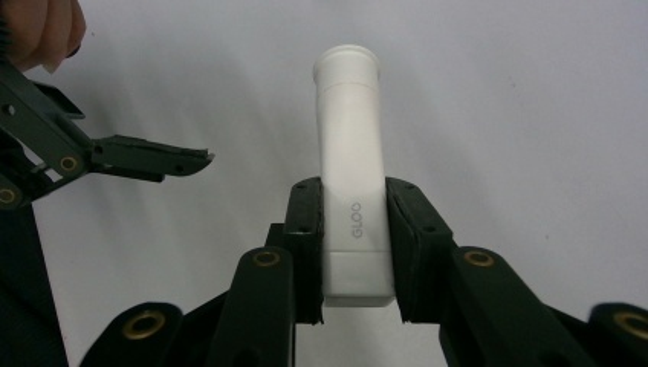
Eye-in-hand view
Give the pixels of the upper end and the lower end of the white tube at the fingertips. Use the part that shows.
x=345, y=45 and x=357, y=307
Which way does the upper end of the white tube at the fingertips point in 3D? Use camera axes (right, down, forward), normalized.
(-0.01, -0.93, 0.37)
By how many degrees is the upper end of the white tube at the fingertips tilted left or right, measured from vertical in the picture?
3° left
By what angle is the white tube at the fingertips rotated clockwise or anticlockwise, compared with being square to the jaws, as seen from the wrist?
1° anticlockwise
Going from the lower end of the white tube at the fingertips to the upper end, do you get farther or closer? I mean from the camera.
farther
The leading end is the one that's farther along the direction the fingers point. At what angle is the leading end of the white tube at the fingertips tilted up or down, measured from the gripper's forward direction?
50° up
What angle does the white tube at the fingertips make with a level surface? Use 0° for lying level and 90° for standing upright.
7°
